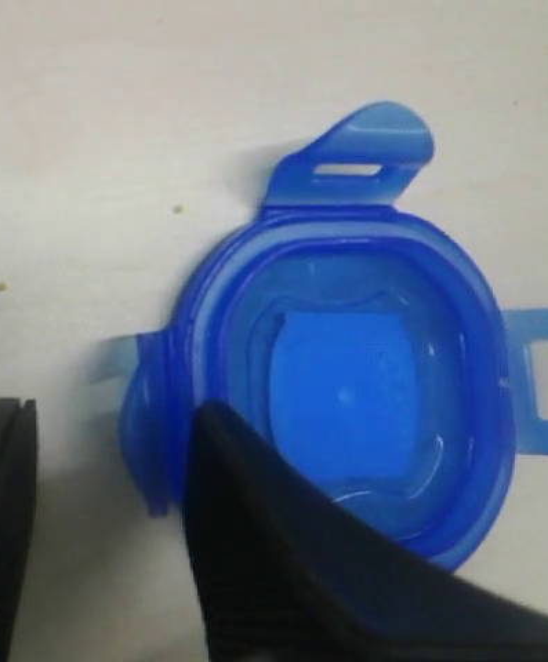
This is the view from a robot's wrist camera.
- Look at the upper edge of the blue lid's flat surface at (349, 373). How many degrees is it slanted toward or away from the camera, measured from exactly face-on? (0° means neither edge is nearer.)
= 0°
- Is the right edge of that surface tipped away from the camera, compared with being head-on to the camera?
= Yes
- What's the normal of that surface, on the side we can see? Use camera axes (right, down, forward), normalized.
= x=0.52, y=-0.04, z=-0.85
